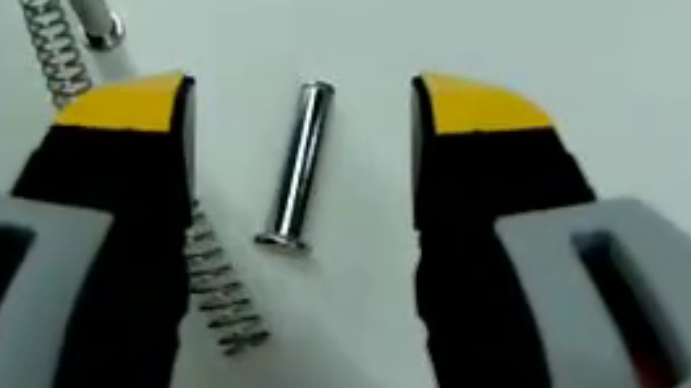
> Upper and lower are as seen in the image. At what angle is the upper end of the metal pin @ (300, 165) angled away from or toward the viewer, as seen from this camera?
Away by 21°
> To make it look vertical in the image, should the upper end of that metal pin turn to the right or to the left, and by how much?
Turn it left by 13°
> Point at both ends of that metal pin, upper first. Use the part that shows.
(319, 81) and (280, 249)
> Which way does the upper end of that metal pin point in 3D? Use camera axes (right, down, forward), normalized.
x=0.15, y=-0.94, z=0.31
